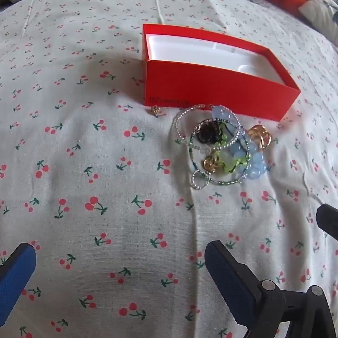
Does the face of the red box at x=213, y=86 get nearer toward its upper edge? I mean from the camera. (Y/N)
Y
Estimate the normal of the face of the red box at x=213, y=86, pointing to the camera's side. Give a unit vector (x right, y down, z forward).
[0.06, 0.88, -0.47]
